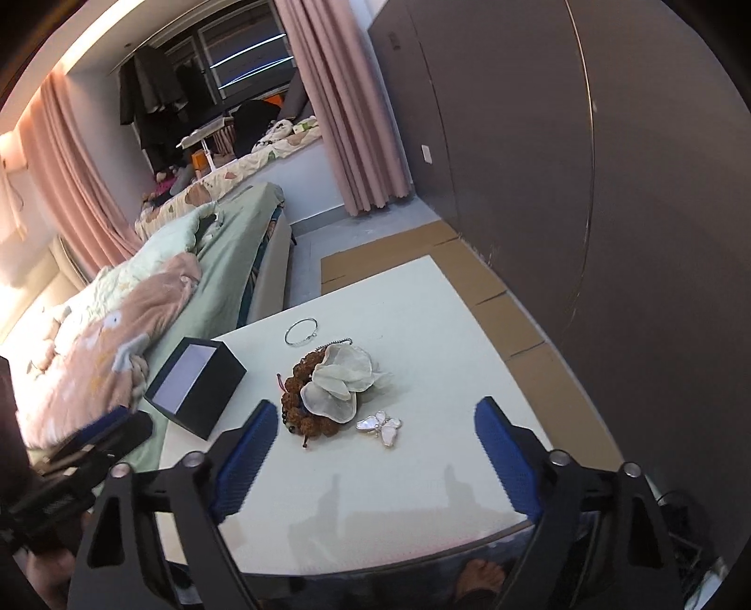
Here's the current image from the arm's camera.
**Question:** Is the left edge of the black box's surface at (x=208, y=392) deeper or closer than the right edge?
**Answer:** Closer

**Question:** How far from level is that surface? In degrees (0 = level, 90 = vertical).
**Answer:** 89°

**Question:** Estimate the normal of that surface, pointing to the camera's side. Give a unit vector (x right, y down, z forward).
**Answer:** x=0.90, y=0.05, z=-0.43

